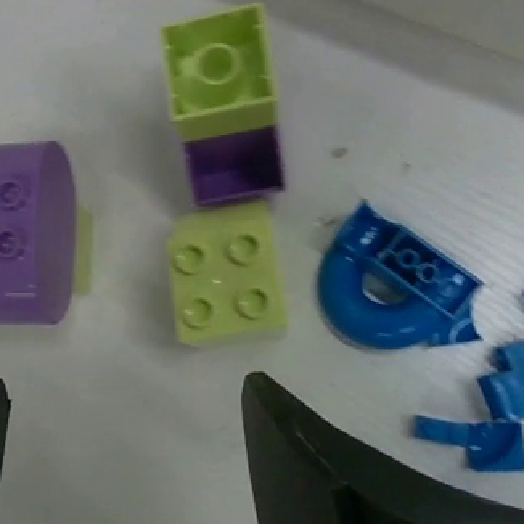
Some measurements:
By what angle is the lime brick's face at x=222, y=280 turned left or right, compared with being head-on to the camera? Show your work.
Normal (right, down, forward): x=-0.02, y=-0.13, z=-0.99
Result: Left by 5°.
